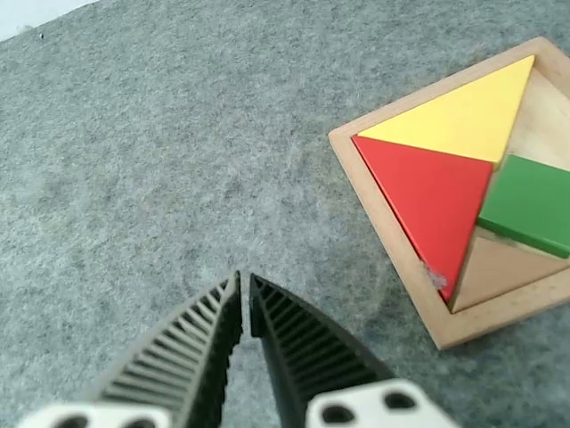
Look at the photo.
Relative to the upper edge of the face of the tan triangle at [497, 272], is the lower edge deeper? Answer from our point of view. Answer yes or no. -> no
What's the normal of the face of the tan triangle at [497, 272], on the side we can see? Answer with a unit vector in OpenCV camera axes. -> (-0.27, -0.44, -0.86)
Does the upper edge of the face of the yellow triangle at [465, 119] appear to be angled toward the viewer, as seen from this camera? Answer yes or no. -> no
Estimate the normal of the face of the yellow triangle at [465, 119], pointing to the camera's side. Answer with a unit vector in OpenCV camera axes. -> (-0.27, -0.48, -0.83)
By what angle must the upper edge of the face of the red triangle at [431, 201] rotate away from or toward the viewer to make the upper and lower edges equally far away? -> turn it 30° toward the viewer
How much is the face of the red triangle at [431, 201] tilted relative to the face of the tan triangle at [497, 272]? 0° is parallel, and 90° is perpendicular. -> 2°
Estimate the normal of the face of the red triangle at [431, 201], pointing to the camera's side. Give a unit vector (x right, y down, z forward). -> (-0.29, -0.47, -0.84)
